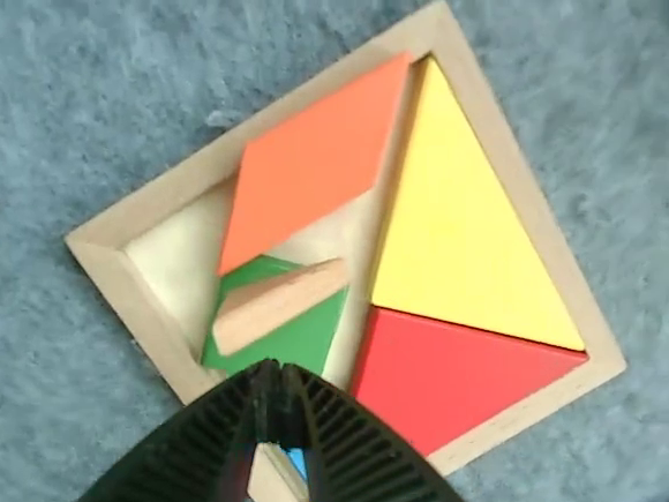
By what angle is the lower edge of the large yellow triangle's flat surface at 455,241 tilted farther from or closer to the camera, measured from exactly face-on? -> farther from the camera by 7°
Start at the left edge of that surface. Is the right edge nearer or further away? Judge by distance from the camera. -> further away
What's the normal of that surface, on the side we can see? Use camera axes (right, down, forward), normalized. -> x=0.12, y=0.13, z=-0.98
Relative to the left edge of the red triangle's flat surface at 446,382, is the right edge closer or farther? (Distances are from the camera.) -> farther
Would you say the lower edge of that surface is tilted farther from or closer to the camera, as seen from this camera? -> farther from the camera
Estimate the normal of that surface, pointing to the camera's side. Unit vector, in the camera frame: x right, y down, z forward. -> x=0.13, y=0.16, z=-0.98
